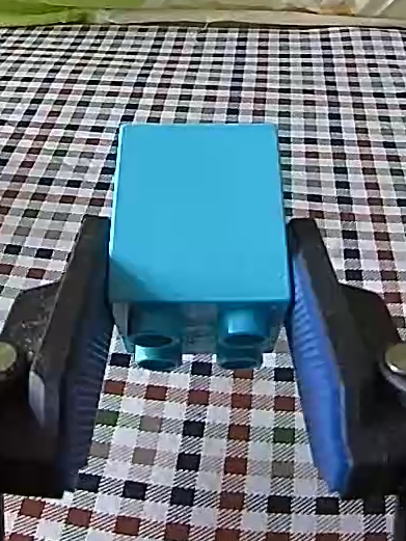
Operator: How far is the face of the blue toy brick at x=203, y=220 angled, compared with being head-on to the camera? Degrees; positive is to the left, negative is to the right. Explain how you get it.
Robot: Normal (right, down, forward): x=-0.04, y=-0.41, z=-0.91
Result: 3
